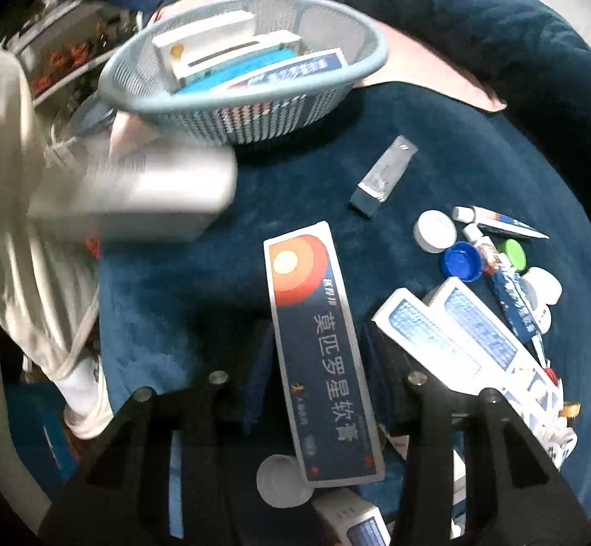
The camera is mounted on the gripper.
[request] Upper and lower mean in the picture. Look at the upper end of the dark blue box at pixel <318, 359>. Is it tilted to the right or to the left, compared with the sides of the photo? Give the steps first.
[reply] Ends: upper <294, 226>; lower <345, 489>
Result: Left.
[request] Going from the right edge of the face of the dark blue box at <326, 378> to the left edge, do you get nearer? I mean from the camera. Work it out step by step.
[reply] Normal (right, down, forward): (-0.31, -0.42, -0.85)
Result: No.
